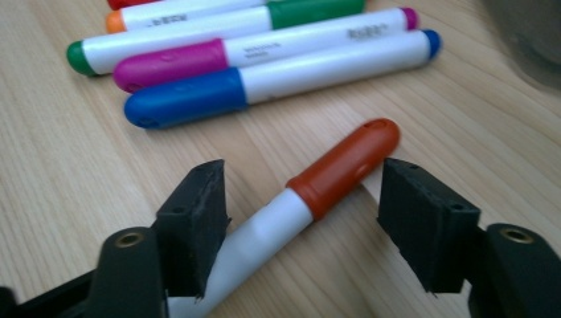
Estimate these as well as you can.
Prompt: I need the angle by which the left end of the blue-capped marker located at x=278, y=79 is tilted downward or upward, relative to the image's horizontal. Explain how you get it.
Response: Ends: left x=125, y=113; right x=440, y=44
Result: 12 degrees down.

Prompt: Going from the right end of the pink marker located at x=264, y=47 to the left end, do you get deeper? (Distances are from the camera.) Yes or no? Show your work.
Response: Ends: left x=114, y=78; right x=417, y=16
Axis, right to left (right, down, forward): x=-0.96, y=0.25, z=-0.13
Result: No.

